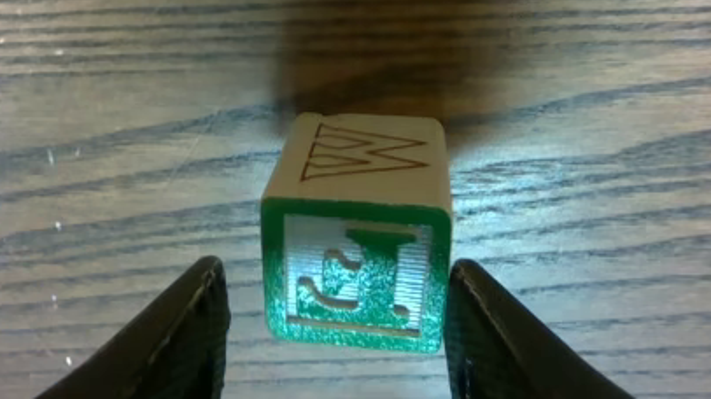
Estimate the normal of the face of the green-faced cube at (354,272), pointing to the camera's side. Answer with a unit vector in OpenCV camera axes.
x=-0.08, y=0.47, z=-0.88
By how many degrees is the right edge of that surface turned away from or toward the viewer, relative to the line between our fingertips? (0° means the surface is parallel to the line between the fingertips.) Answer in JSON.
{"direction": "toward", "degrees": 6}
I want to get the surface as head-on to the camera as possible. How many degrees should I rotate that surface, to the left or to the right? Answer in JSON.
{"turn": "right", "degrees": 6}
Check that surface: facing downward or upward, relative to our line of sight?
down
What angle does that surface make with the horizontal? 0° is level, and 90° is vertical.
6°
